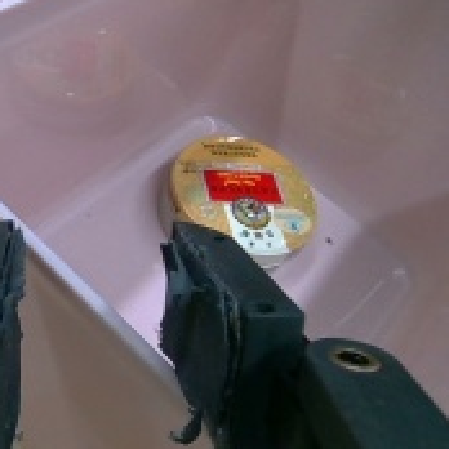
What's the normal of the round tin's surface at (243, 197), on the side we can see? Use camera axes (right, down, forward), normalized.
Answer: [0.37, -0.55, -0.75]
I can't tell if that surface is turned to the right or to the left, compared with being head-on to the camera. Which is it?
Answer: Right.
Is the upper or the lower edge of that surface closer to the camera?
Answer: Lower.
